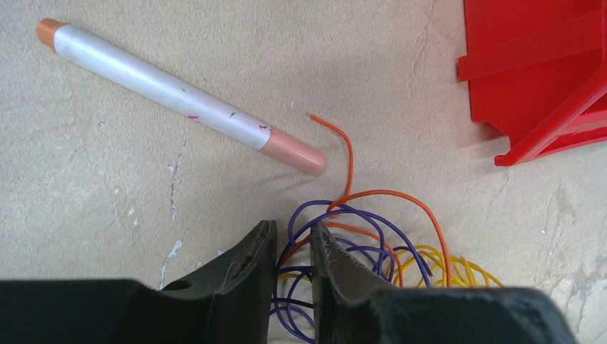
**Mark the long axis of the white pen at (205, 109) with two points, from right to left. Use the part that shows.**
(324, 169) and (37, 25)

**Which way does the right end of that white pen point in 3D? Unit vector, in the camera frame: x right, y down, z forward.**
[0.85, 0.42, 0.32]

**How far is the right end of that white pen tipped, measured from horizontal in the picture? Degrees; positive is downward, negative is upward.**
27

